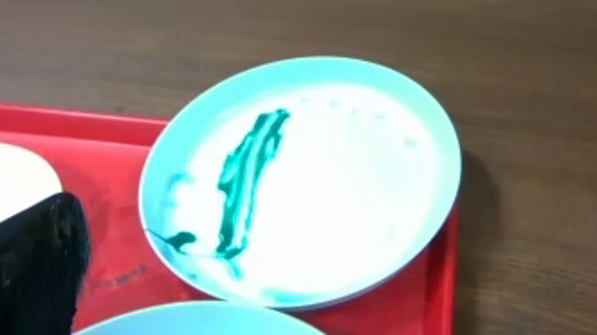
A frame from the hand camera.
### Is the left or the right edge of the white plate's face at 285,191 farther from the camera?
The left edge.

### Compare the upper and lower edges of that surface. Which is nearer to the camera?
The lower edge.

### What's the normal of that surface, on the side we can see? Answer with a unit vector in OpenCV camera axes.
x=-0.11, y=-0.65, z=-0.76

